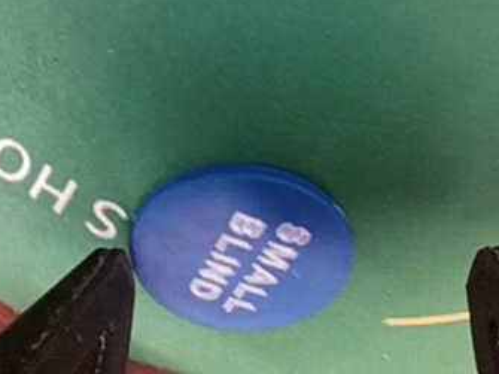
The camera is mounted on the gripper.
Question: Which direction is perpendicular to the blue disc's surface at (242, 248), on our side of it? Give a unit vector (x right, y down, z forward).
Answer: (-0.01, 0.59, -0.80)

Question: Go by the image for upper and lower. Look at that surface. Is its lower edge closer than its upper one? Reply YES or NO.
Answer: NO

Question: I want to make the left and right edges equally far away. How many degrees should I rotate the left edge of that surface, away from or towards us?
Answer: turn it towards us by 2°

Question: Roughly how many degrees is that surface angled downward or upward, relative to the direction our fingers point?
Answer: upward by 7°

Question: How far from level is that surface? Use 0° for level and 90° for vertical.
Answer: 1°

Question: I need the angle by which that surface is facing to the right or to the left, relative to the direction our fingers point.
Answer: to the right by 4°

